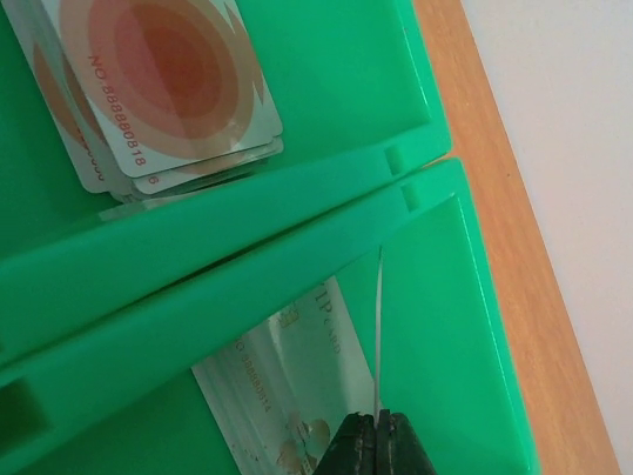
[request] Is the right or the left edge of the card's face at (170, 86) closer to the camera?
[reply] the left edge
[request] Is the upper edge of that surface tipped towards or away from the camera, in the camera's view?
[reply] away from the camera
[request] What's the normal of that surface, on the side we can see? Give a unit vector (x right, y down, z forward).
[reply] x=0.70, y=-0.15, z=-0.70
